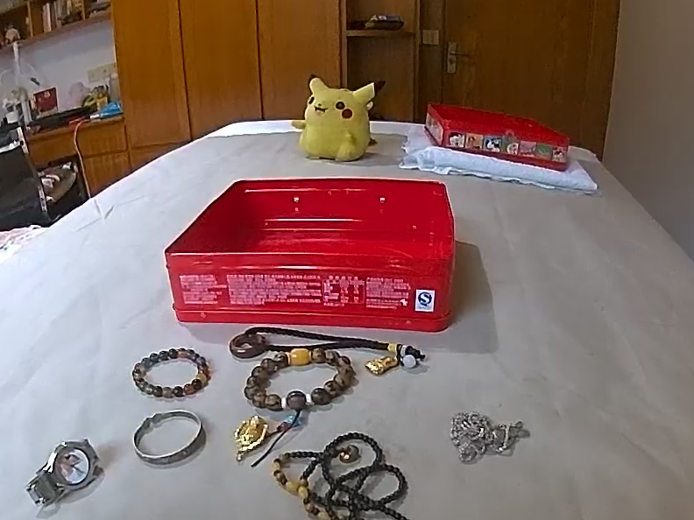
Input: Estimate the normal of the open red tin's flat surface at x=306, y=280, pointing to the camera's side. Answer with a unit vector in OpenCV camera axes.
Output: (-0.12, 0.37, -0.92)
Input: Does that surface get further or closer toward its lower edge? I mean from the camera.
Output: Further.
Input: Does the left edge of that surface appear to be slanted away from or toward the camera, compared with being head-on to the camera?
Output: Away.
